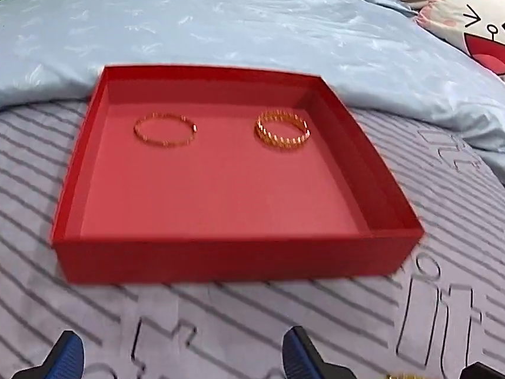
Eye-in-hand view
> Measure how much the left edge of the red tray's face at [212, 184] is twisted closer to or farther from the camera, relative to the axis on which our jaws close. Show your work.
Normal (right, down, forward): (0.17, -0.73, -0.66)
Line between the fingertips: (0.98, 0.02, 0.21)
Result: closer to the camera by 1°
